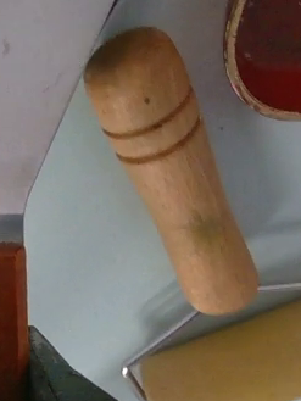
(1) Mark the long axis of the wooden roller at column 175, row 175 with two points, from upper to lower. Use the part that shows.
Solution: column 113, row 39 and column 235, row 310
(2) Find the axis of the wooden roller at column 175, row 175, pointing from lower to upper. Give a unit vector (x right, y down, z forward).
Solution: [-0.36, -0.71, -0.60]
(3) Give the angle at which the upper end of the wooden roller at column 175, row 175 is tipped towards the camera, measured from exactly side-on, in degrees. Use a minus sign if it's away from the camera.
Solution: 39
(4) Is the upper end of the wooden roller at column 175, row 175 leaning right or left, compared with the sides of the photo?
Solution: Left
